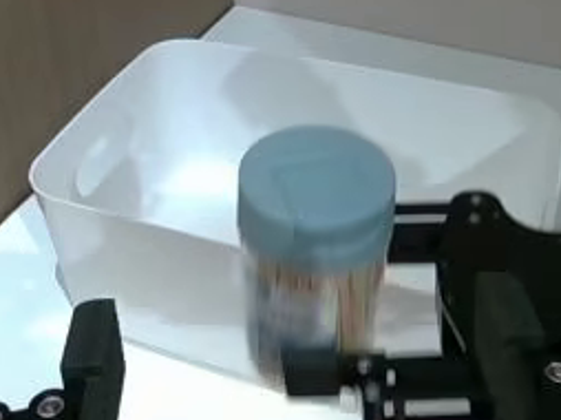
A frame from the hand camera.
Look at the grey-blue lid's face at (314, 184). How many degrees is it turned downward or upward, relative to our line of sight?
47 degrees up
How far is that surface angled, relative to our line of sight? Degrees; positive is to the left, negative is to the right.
0
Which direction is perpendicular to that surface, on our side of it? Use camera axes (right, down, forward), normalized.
x=-0.02, y=-0.71, z=-0.71
